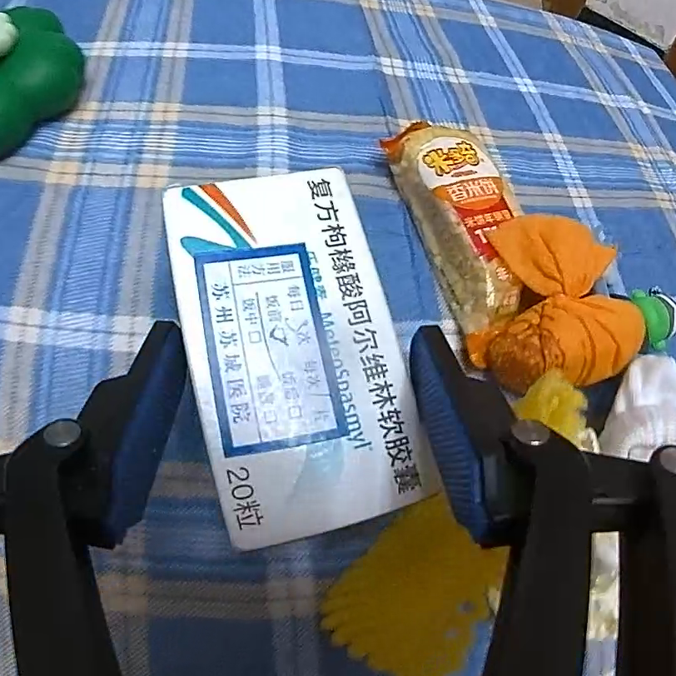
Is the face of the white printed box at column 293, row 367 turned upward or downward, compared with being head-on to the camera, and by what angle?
up by 11 degrees

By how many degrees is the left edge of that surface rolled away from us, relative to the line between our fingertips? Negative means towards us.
-9

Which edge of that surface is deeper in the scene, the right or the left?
right

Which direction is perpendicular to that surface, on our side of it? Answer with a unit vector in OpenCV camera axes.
x=0.23, y=-0.25, z=-0.94

